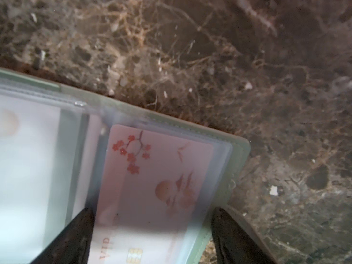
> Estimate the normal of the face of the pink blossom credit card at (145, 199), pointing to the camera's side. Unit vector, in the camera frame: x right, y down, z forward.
(0.22, 0.32, -0.92)
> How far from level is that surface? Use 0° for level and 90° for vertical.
1 degree.
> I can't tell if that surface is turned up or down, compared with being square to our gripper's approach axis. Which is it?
Up.
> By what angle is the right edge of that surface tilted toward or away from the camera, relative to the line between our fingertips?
4 degrees away.
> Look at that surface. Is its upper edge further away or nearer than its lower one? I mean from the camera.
Nearer.
